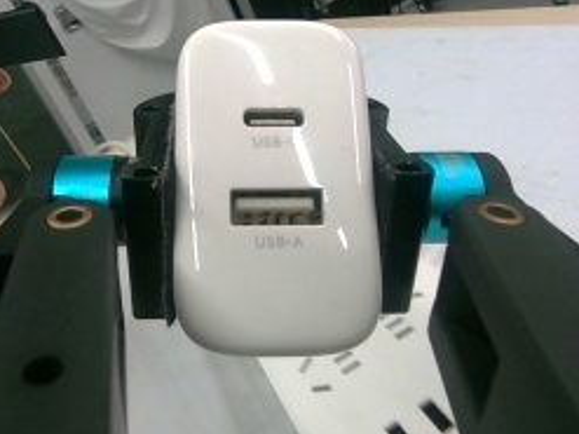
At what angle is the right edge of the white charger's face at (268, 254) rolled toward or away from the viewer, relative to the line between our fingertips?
3 degrees toward the viewer.
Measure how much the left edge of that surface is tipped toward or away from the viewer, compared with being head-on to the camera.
3 degrees toward the viewer.
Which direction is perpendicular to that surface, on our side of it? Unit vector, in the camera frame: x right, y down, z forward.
[0.09, -0.14, -0.99]
